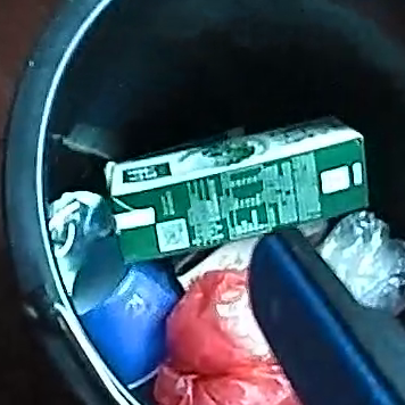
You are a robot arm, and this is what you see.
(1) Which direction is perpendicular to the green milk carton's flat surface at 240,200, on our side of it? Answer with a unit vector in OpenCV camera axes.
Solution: [0.08, 0.30, -0.95]
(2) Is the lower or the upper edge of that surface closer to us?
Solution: upper
